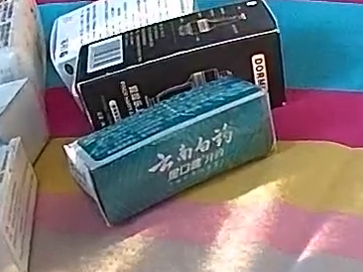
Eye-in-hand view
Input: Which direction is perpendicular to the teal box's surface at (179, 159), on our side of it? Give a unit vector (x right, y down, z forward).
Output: [0.39, 0.27, -0.88]
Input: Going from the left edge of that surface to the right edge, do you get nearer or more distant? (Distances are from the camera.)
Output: More distant
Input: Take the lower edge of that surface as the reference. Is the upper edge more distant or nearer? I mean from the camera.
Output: Nearer
